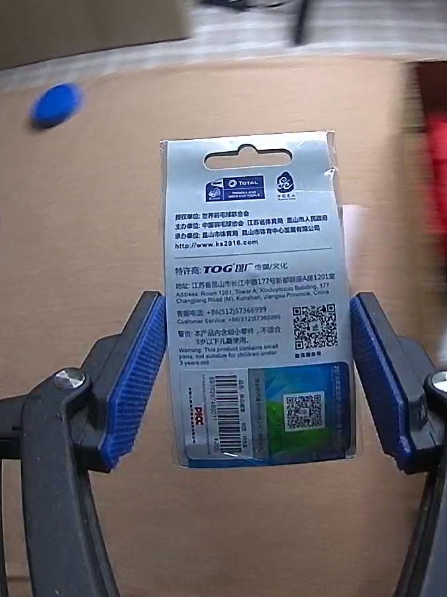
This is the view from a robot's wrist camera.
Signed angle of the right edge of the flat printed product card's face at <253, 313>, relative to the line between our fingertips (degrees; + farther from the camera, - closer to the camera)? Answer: -2
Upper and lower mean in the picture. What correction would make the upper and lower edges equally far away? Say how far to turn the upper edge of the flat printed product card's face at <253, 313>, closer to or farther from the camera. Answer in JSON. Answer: {"turn": "closer", "degrees": 2}
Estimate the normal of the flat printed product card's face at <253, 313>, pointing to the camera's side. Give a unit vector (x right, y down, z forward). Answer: (-0.11, -0.07, -0.99)
